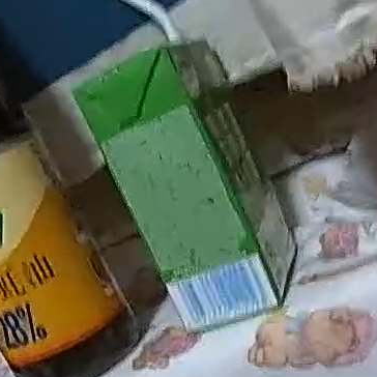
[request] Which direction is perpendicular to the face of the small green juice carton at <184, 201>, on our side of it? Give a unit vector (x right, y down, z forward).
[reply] [-0.22, 0.25, -0.94]
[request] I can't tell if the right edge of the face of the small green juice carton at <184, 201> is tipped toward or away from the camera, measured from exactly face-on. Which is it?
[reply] toward
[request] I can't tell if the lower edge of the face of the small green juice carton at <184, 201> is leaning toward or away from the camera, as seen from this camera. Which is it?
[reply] away
